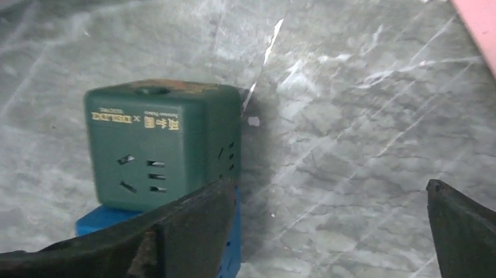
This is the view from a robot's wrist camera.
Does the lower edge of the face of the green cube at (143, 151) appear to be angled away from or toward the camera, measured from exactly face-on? Away.
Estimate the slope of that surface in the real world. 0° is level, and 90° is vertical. 4 degrees.
